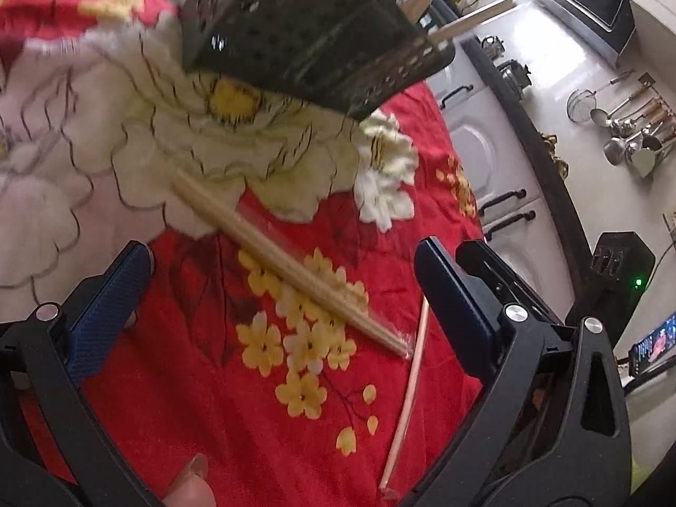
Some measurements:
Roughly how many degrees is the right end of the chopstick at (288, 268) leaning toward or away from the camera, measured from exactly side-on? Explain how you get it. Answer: Ends: right (410, 352); left (171, 172)
Axis, left to right (right, down, forward): (0.63, 0.54, 0.55)
Result: away from the camera by 36 degrees
